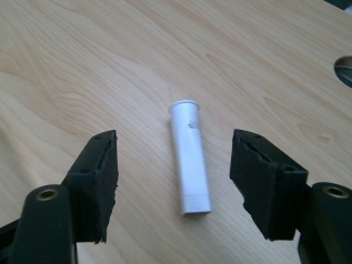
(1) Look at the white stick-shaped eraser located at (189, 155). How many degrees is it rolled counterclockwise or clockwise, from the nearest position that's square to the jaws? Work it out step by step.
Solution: Ends: upper (181, 100); lower (199, 213)
Axis, lower to upper (right, down, forward): (-0.13, -0.91, 0.40)
Fingers: (-0.09, -0.31, 0.95)
Result: 7 degrees counterclockwise
